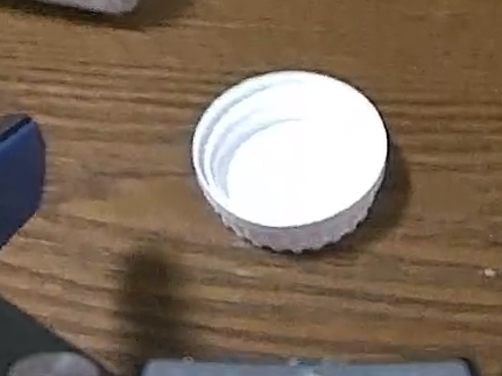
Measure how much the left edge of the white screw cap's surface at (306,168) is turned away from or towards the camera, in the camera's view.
8° away from the camera

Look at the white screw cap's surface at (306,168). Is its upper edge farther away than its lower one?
yes

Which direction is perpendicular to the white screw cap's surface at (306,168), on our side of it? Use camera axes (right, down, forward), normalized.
[-0.16, -0.53, -0.83]

